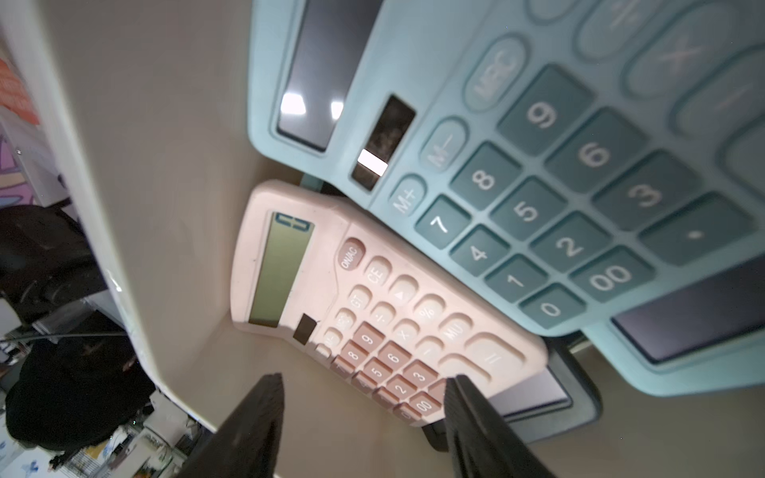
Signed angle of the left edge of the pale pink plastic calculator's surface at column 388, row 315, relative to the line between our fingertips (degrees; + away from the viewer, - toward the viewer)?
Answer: 19
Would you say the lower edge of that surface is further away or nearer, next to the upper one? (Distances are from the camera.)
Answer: Further away
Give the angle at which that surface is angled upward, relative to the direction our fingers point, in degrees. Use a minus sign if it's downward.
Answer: -8
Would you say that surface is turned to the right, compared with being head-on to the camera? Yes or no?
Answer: No
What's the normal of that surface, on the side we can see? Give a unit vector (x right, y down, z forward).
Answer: [-0.30, 0.53, -0.79]
